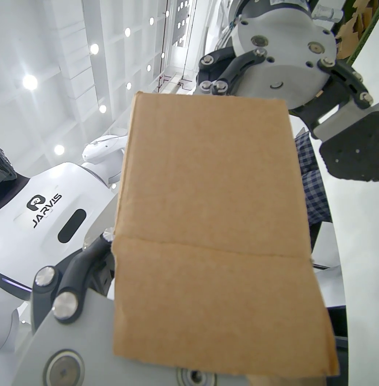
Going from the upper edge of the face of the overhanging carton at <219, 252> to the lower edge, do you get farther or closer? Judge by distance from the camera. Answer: Closer
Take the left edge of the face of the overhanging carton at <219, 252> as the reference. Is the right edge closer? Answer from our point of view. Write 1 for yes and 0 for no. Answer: 0
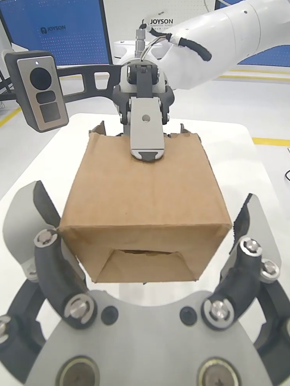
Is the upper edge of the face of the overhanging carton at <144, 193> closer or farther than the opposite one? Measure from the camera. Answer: Farther
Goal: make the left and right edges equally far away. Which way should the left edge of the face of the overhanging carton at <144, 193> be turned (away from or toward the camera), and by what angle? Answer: Turn it 1° toward the camera
